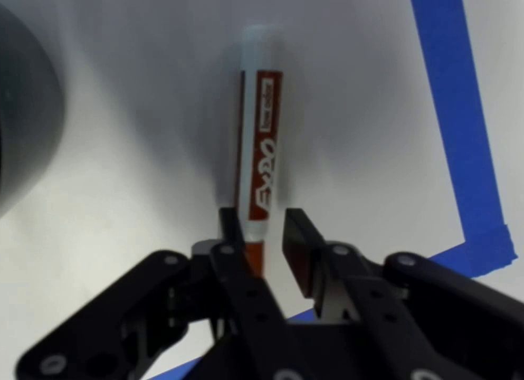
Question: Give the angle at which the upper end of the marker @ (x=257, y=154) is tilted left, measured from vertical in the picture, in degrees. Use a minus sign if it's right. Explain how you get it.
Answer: Ends: upper (x=265, y=25); lower (x=250, y=276)
Result: -4

